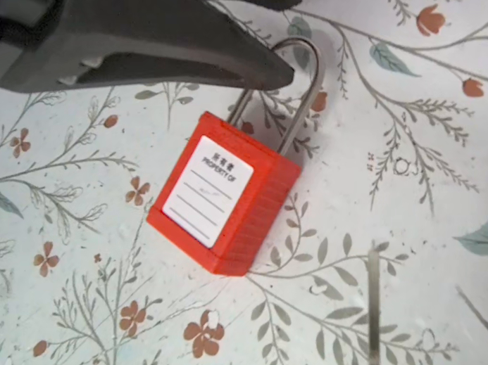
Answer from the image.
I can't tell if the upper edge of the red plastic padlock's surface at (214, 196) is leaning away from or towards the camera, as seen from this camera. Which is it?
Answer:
away
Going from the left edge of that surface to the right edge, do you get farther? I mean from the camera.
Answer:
no
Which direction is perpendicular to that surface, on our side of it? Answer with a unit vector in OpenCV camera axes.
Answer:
[-0.54, -0.21, -0.82]
